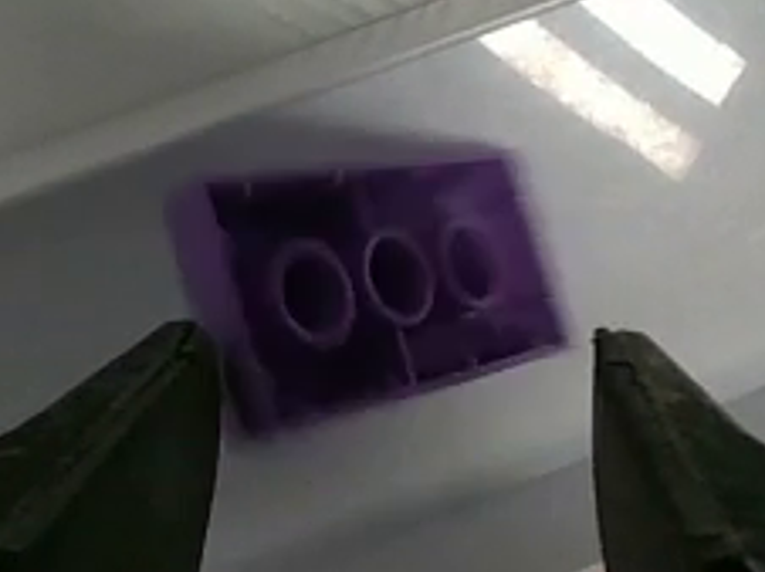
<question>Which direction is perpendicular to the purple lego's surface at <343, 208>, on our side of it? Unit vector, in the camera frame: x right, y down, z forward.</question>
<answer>[0.30, 0.08, -0.95]</answer>
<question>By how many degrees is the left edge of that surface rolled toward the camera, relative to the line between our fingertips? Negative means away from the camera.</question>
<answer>21</answer>
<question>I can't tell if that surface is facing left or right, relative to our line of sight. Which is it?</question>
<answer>Right</answer>
